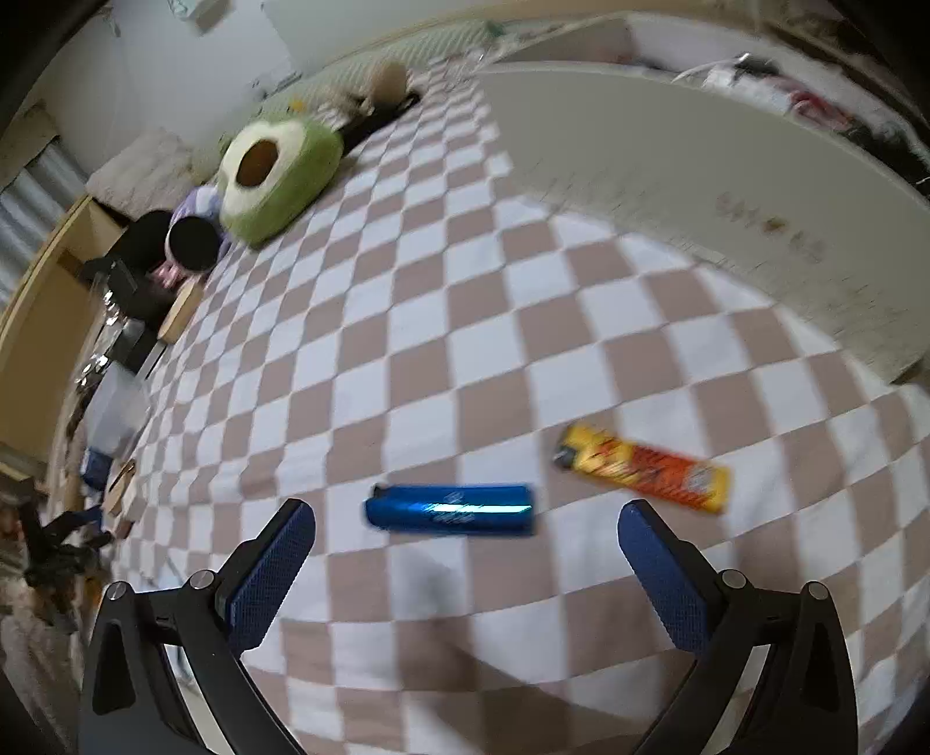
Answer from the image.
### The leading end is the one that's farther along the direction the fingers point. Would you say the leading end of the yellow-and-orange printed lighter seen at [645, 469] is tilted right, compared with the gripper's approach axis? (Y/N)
N

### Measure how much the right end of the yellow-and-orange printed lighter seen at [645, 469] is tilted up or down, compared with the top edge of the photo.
down by 19 degrees

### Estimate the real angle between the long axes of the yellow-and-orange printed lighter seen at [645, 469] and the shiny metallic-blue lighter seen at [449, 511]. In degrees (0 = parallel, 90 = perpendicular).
25 degrees

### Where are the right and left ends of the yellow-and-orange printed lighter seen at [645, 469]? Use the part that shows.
[729, 498] and [559, 439]

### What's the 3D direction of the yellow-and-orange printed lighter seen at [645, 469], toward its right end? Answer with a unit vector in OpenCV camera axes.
(0.83, 0.26, -0.49)

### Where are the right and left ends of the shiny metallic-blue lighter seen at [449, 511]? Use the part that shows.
[536, 511] and [362, 508]

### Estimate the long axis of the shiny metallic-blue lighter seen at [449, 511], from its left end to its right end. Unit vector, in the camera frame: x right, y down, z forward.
(0.95, -0.11, -0.29)

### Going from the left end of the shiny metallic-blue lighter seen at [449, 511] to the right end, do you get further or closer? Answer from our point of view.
closer

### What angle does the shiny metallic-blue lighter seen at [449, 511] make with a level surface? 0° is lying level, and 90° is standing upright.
0 degrees

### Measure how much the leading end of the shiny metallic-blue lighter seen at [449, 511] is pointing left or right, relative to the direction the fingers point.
left by 75 degrees

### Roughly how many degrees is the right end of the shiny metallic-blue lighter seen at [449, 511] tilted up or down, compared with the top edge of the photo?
down by 1 degree

